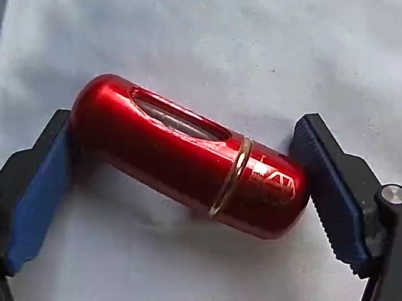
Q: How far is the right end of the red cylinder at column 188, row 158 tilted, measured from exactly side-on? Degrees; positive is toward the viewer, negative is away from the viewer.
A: 0
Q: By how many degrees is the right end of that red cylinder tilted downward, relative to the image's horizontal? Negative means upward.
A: 28
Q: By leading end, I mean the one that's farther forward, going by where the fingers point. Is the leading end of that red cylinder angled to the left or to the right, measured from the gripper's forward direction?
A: Left
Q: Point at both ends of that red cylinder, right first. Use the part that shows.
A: column 302, row 212 and column 78, row 95
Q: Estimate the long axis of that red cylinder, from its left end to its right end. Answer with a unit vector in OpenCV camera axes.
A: (0.88, 0.47, 0.02)
